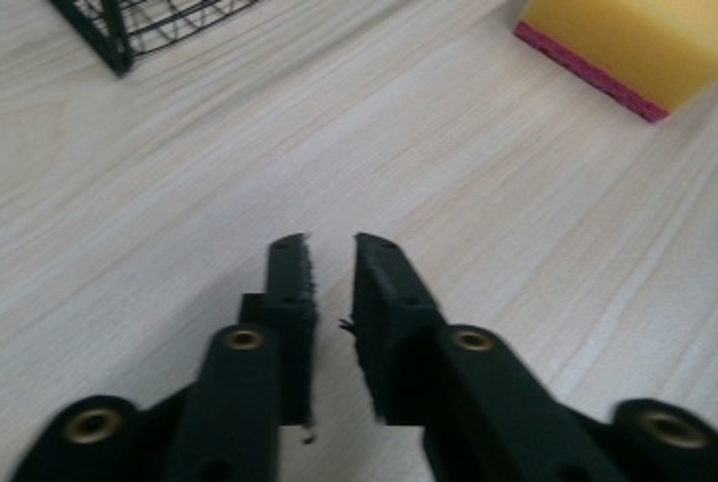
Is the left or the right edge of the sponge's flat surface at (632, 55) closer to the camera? Right.
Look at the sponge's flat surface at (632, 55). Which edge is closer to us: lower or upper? Upper.
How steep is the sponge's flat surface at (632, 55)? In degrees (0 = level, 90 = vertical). 85°.
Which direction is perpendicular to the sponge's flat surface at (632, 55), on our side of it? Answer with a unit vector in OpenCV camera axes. x=-0.61, y=0.60, z=-0.52
